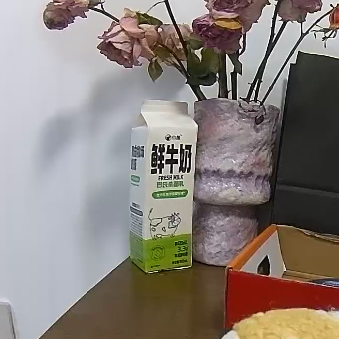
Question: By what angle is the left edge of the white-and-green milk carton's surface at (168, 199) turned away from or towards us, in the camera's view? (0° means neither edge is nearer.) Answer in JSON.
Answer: {"direction": "towards", "degrees": 22}

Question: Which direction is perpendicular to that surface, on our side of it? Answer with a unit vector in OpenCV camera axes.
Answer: [0.37, 0.07, -0.92]

